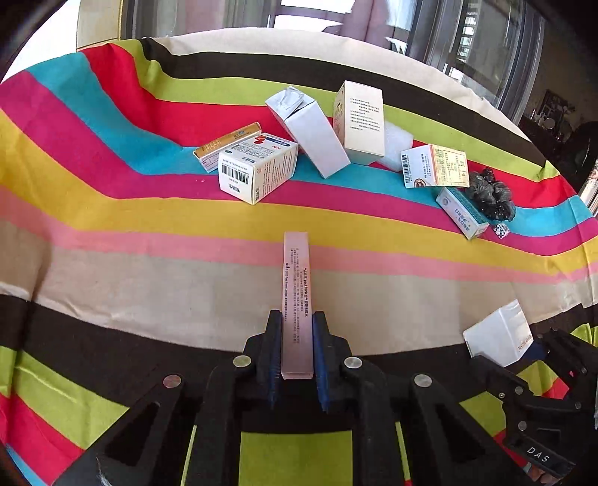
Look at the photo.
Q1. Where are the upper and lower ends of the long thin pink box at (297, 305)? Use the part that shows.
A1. (297, 231) and (297, 379)

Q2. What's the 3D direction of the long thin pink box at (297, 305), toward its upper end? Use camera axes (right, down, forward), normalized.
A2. (-0.01, -0.74, 0.67)

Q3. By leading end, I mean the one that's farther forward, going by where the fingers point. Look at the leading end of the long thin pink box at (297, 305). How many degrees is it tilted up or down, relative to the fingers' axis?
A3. up by 36 degrees

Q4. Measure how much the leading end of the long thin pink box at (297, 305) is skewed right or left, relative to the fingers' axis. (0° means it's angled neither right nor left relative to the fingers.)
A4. 0 degrees

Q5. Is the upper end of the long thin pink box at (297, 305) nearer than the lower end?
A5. nope

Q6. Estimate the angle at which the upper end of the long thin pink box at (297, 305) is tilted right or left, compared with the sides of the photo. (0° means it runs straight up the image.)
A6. 0 degrees

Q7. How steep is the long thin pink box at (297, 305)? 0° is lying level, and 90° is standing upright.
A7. 0 degrees

